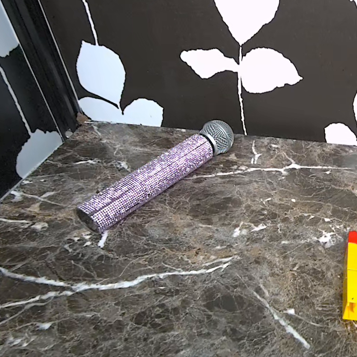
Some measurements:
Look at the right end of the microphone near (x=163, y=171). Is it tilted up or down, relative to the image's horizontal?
Up

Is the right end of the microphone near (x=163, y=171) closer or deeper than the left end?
Deeper

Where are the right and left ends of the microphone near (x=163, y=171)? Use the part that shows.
(x=230, y=127) and (x=85, y=224)

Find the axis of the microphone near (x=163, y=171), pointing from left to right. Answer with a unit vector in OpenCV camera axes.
x=0.69, y=-0.54, z=0.48

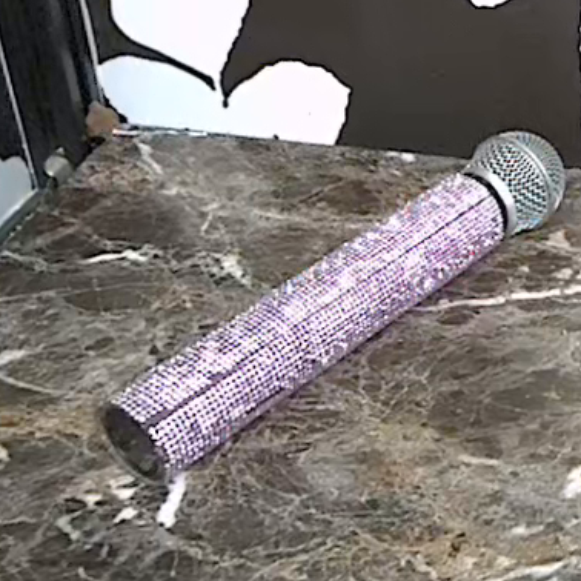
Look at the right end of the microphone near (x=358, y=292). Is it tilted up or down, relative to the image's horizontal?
Up

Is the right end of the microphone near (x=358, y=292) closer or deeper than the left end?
Deeper

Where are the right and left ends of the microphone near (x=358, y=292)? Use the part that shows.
(x=556, y=153) and (x=121, y=458)

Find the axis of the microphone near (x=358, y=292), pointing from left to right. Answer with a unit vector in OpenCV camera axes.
x=0.73, y=-0.50, z=0.47

